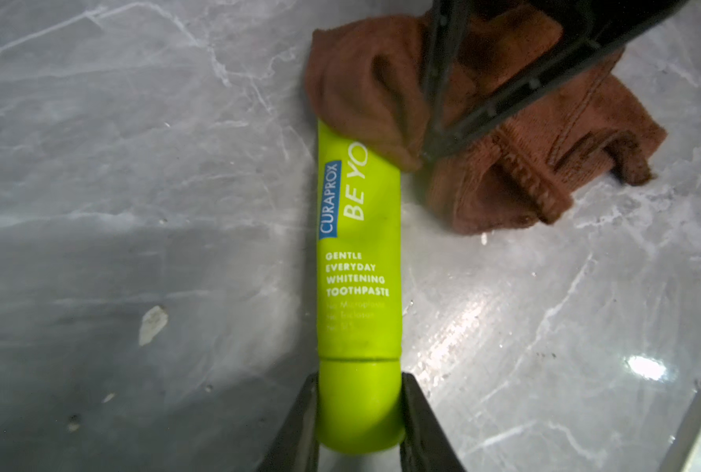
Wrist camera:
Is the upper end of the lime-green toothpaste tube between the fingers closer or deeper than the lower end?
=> deeper
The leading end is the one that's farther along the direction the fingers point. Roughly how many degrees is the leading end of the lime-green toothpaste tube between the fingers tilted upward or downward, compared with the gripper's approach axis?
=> 48° upward
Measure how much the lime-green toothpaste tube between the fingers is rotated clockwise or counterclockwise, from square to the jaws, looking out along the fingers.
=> 1° counterclockwise
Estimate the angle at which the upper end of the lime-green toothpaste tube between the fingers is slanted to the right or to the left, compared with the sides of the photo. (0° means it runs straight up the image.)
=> 1° to the left
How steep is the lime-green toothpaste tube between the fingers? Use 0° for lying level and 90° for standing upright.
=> 2°
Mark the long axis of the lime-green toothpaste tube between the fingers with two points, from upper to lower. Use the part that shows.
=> (355, 121) and (359, 453)
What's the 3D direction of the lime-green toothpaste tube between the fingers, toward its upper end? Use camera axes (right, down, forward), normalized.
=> x=-0.01, y=-0.96, z=0.26
